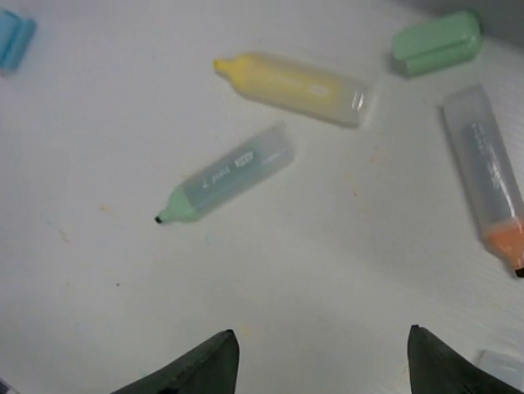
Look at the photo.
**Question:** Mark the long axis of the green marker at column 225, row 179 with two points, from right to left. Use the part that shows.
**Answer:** column 292, row 138 and column 156, row 222

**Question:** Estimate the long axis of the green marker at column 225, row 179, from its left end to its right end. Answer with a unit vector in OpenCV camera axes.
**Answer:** [0.82, -0.49, -0.30]

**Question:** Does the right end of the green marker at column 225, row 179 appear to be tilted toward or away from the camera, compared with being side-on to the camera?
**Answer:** toward the camera

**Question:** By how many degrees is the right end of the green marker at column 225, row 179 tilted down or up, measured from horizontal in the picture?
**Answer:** 32 degrees up

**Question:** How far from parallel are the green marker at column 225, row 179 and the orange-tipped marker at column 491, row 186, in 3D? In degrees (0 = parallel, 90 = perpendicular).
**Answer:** 80 degrees

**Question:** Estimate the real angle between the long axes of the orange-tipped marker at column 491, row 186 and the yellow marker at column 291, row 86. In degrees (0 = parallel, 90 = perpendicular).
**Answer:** 53 degrees

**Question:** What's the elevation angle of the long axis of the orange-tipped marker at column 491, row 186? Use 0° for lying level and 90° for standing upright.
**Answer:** 0 degrees

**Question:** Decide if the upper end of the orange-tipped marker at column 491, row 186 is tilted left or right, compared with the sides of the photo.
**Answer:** left

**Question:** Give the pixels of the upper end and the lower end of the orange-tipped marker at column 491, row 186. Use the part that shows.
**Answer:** column 462, row 91 and column 520, row 279

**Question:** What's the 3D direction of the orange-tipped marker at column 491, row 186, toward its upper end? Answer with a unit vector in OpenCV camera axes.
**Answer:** [-0.26, -0.93, 0.24]

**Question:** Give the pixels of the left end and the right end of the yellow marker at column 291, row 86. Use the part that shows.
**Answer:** column 213, row 63 and column 365, row 107

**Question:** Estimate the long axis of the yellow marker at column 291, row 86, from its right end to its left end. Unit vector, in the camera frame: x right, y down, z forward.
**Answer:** [-0.85, -0.30, 0.43]

